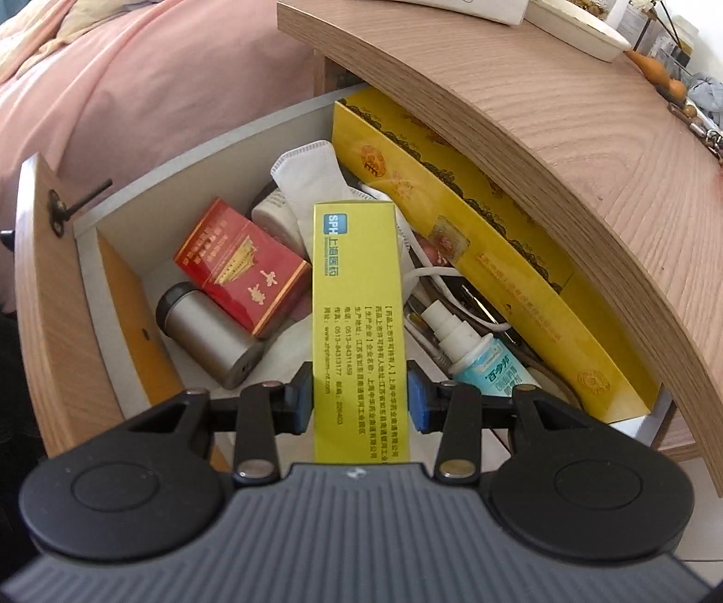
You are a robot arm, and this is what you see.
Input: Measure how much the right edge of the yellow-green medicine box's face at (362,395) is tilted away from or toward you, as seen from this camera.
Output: Away by 1°
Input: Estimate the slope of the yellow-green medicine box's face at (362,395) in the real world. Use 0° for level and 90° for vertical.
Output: 9°
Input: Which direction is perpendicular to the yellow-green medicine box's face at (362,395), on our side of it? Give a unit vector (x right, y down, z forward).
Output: (0.02, -0.27, -0.96)
